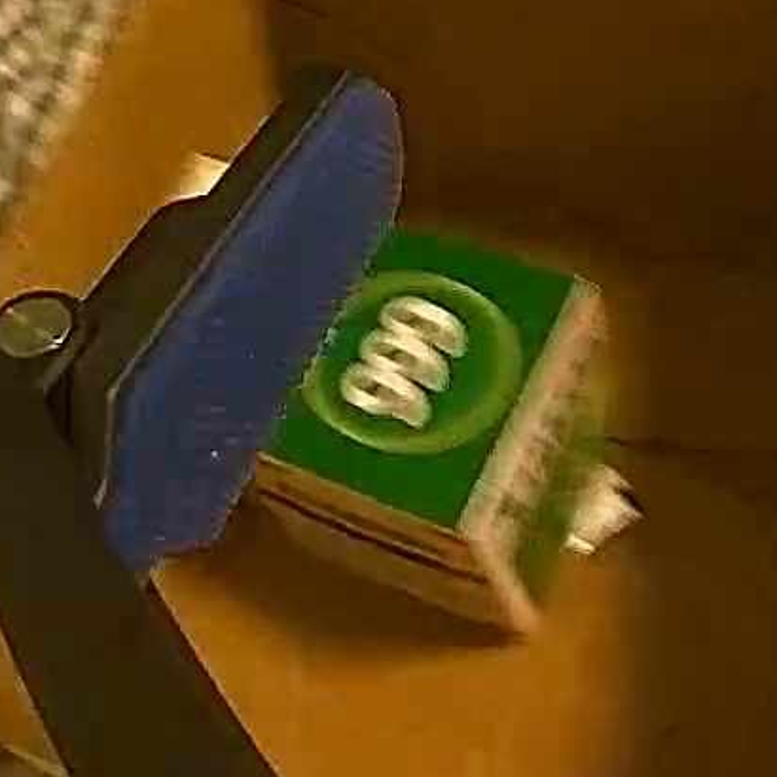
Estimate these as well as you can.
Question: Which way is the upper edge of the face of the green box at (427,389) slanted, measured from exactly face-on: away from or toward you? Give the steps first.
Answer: Normal (right, down, forward): (-0.21, -0.50, -0.84)
Result: away

